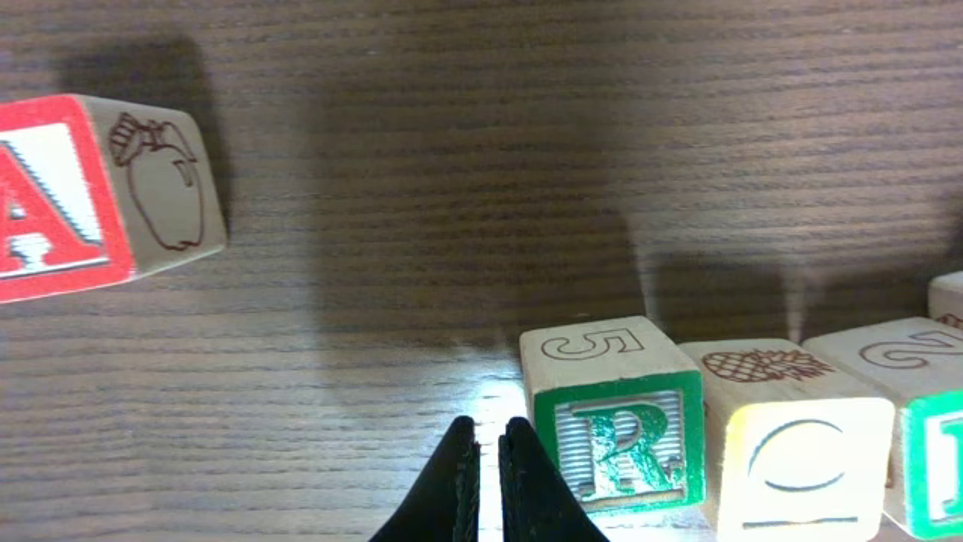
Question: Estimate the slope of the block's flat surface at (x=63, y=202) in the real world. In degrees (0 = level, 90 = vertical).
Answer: 0°

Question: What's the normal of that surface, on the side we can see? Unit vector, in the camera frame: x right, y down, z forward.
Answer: [0.00, 0.21, -0.98]

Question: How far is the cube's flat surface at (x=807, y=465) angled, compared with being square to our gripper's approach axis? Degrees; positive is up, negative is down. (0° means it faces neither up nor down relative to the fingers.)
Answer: 15

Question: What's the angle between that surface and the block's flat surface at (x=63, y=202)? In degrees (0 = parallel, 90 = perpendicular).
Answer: 1°

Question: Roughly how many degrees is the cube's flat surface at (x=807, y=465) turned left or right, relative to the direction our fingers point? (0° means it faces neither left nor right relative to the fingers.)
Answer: Right by 1°

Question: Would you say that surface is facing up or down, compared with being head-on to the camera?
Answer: Down

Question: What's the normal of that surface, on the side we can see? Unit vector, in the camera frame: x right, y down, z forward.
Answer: [0.01, 0.20, -0.98]

